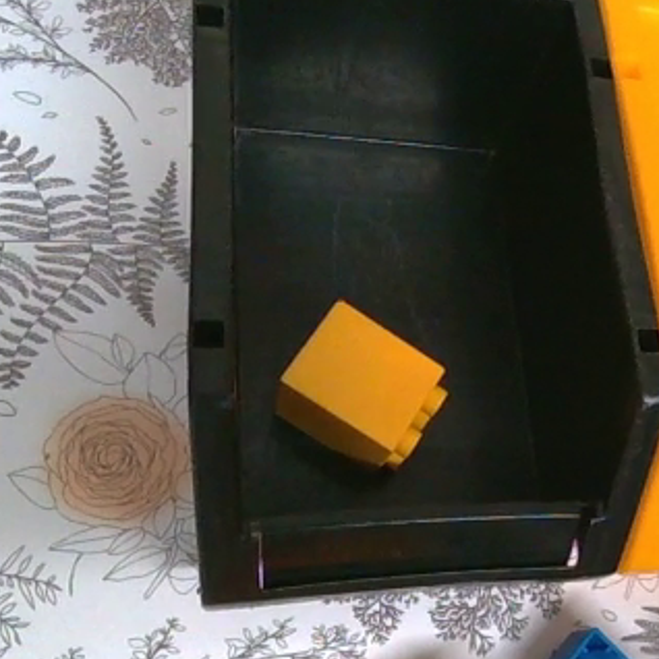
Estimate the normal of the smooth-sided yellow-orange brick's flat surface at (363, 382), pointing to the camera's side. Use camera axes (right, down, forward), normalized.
(0.13, -0.40, -0.91)
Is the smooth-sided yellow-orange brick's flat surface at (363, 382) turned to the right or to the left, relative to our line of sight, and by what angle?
To the right by 10°
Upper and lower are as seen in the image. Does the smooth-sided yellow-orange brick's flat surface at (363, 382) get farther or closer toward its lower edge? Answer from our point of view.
Closer
